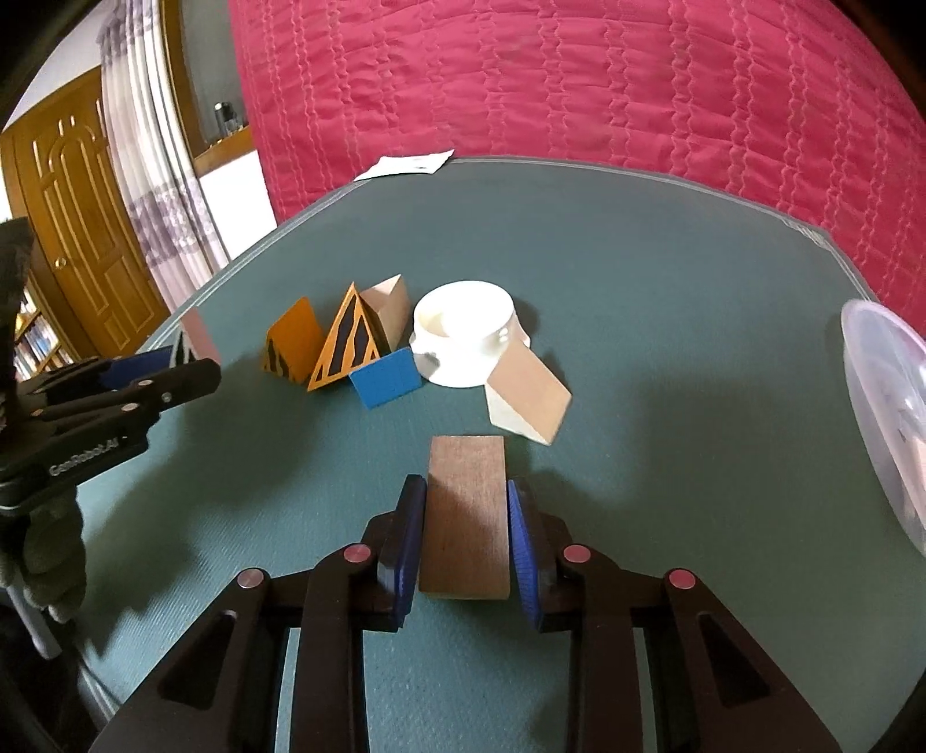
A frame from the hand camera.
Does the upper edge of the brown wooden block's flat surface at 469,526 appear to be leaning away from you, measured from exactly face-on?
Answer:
yes
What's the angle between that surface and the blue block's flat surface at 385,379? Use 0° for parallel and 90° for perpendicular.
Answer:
81°
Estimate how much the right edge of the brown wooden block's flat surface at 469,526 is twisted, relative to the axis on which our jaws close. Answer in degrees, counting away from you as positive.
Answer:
-3
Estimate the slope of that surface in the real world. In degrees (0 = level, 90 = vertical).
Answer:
4°
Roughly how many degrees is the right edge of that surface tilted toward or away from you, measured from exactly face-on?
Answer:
3° toward me
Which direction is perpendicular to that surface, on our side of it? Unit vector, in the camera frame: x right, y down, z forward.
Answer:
(-0.06, -0.66, -0.75)
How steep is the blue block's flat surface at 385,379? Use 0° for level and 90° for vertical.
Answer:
83°
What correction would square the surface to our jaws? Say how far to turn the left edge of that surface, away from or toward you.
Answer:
turn it 20° away from me
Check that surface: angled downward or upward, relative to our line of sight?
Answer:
downward
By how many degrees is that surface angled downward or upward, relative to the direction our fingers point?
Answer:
25° downward
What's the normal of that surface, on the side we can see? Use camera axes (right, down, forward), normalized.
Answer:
(0.34, 0.57, -0.75)
